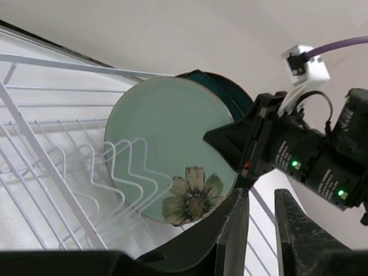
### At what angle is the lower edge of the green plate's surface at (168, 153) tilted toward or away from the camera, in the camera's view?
away by 5°

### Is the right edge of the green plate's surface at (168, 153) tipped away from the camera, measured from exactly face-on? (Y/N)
N

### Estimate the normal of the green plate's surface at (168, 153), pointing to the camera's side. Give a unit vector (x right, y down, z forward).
[-0.37, 0.03, -0.93]

